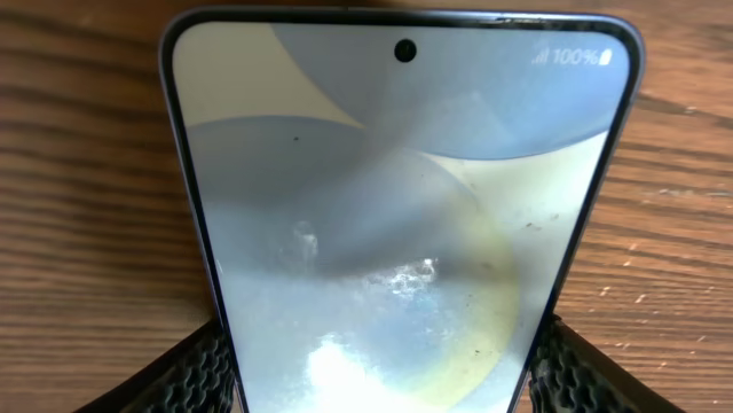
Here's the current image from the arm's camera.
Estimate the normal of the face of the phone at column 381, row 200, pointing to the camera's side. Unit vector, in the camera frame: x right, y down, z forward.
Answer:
[0.03, 0.49, -0.87]
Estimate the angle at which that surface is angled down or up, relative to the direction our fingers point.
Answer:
4 deg down
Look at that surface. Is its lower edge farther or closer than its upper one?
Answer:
Farther
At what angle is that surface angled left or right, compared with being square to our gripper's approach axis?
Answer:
2 deg right
